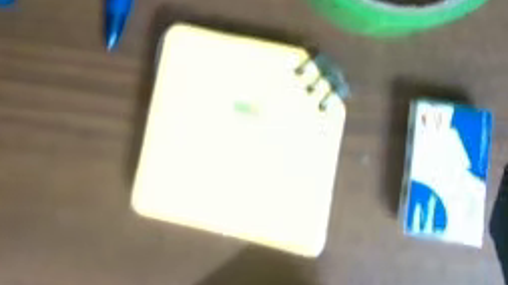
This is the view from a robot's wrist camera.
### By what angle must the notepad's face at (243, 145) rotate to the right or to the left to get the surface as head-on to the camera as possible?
Turn it 2° right.

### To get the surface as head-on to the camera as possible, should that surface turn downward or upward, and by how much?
Turn it 6° up.

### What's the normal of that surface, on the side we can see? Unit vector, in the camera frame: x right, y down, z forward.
[-0.02, 0.11, -0.99]

